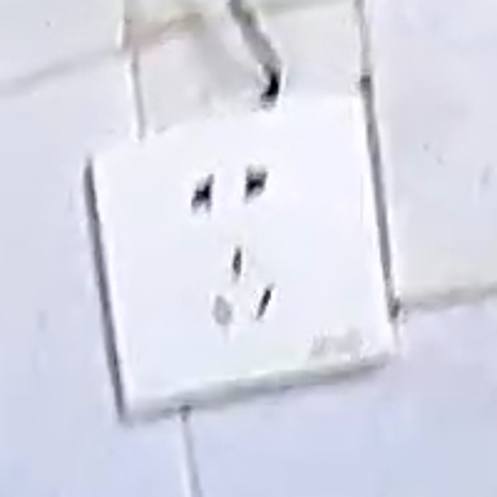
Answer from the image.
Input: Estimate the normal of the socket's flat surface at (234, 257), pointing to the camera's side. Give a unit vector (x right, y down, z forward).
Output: [-0.43, -0.05, -0.90]
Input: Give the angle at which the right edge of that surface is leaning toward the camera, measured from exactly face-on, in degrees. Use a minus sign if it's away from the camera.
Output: 26
